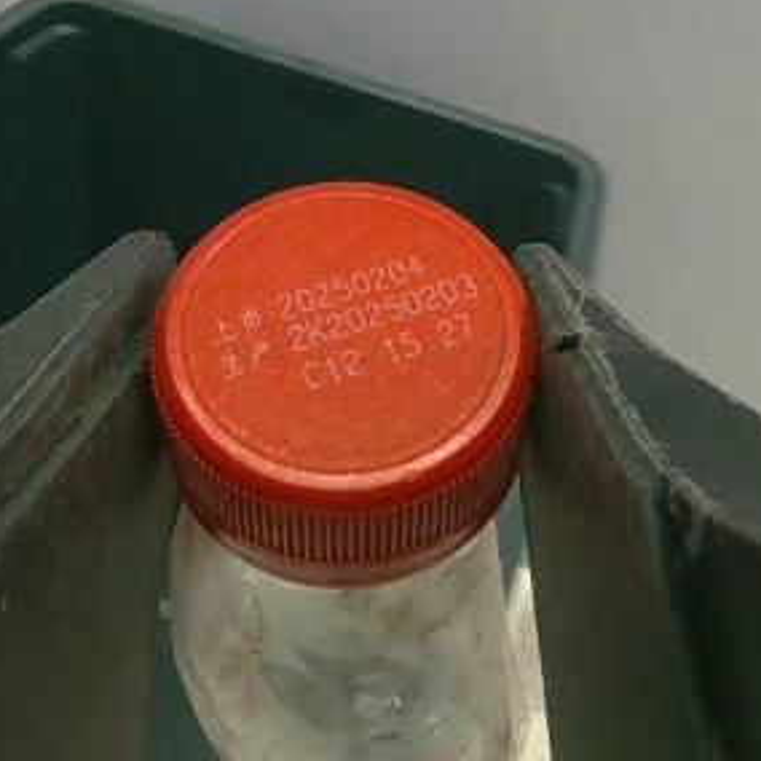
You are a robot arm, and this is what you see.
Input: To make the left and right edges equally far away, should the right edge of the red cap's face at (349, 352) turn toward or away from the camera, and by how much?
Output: Turn it 2° away from the camera
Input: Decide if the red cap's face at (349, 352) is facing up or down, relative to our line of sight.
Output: Up
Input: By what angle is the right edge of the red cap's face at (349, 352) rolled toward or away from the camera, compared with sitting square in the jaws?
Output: 0°
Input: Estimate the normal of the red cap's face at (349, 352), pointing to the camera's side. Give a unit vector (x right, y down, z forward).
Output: [-0.01, -0.54, -0.84]
